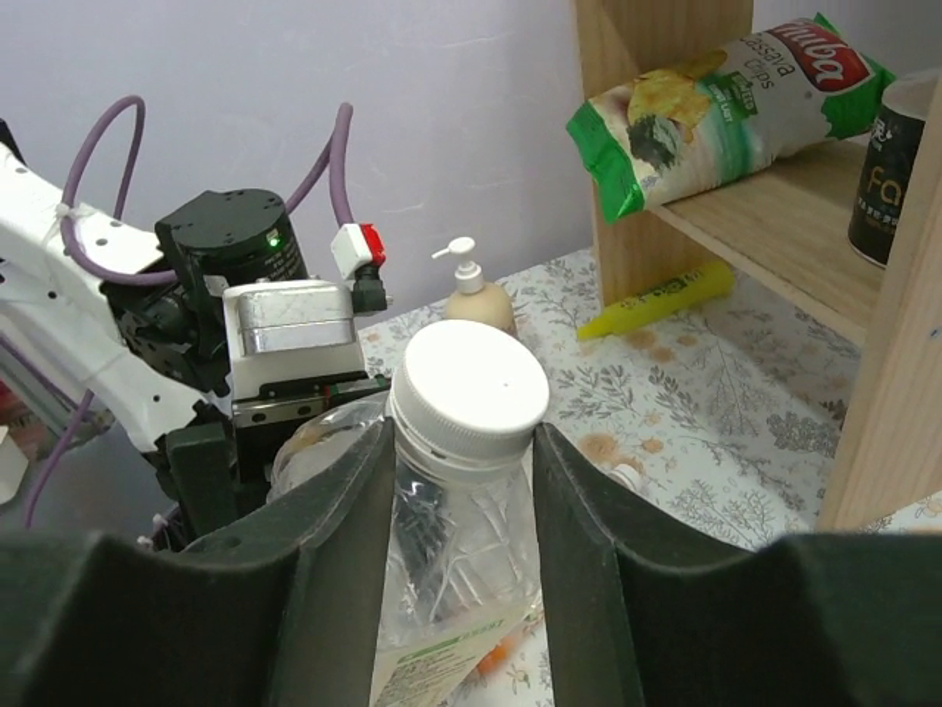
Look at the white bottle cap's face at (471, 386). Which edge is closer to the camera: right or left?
left
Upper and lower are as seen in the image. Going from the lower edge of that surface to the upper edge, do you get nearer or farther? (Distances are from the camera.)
farther
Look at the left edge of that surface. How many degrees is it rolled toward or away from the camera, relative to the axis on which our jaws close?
toward by 13 deg
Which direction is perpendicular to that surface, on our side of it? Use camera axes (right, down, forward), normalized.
x=0.21, y=-0.70, z=-0.68
